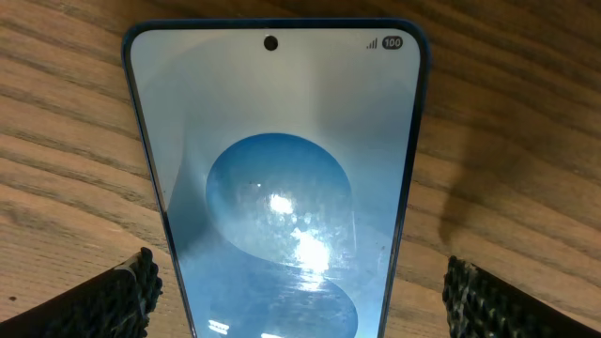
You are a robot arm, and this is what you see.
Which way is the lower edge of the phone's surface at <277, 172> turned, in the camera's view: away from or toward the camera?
away
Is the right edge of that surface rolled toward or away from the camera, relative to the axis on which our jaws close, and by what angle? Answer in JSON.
{"direction": "toward", "degrees": 2}
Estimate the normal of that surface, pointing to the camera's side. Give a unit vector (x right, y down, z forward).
x=-0.04, y=0.42, z=-0.90
